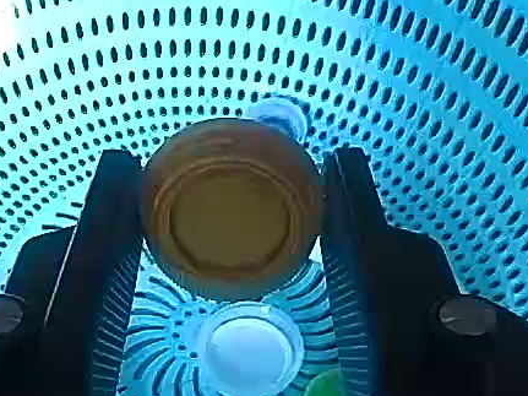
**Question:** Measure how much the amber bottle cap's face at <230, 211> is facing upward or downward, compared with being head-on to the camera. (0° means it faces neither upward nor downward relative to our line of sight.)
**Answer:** 6 degrees down

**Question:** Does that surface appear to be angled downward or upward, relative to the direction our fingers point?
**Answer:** up

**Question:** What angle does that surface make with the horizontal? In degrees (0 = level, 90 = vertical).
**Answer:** 37 degrees

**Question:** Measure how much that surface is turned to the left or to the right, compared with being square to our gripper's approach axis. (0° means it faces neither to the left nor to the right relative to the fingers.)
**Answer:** 1 degree left

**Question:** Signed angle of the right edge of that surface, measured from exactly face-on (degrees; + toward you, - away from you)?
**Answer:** -1

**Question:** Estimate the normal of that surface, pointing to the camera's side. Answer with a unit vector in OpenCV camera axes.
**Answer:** x=0.05, y=0.08, z=-1.00

